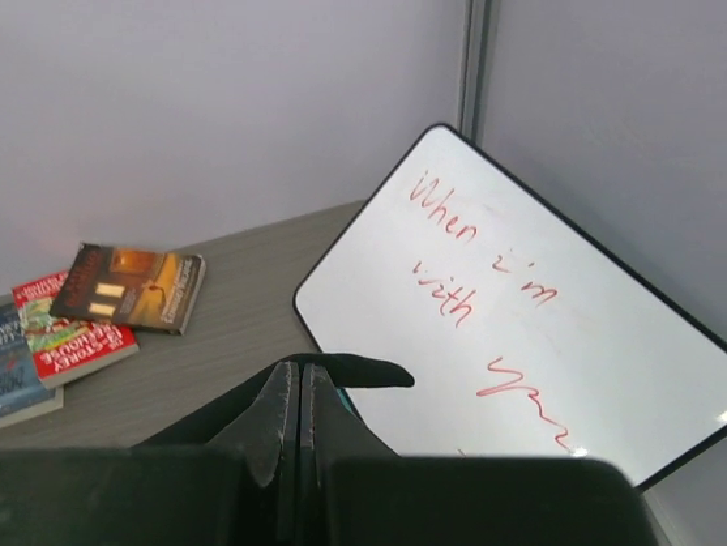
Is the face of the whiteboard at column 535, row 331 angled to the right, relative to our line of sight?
no
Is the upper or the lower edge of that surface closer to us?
lower
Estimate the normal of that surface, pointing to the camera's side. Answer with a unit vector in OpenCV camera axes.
(-0.61, -0.26, -0.75)
